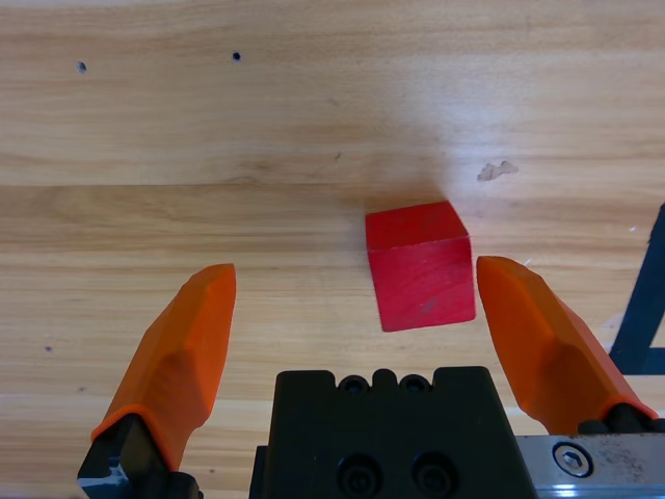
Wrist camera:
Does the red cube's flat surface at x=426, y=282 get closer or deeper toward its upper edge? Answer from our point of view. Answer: Closer.
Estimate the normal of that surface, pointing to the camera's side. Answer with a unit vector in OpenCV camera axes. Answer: x=-0.06, y=0.41, z=-0.91
